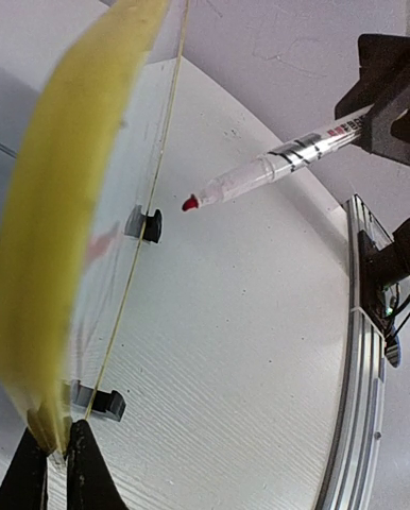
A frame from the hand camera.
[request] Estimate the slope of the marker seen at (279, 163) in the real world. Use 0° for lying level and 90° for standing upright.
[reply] 34°
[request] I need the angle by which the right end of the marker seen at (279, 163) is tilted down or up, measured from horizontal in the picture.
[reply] up by 26°
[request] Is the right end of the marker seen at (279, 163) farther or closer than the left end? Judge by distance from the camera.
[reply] farther
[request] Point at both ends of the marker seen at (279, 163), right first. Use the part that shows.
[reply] (375, 115) and (183, 210)
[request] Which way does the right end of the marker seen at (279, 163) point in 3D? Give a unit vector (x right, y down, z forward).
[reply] x=0.86, y=-0.42, z=0.29
